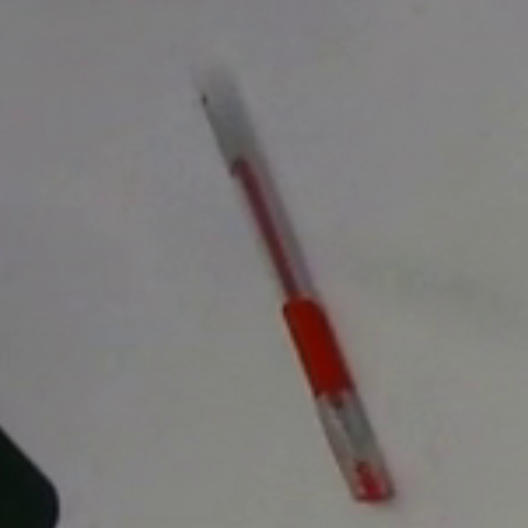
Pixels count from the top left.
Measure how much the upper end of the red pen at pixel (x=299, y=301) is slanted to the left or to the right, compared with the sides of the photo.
21° to the left
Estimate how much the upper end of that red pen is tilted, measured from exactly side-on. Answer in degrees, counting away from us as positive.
36
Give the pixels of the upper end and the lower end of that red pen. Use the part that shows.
(x=211, y=72) and (x=376, y=501)
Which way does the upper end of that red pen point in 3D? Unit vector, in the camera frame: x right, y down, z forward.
[-0.22, -0.77, 0.60]
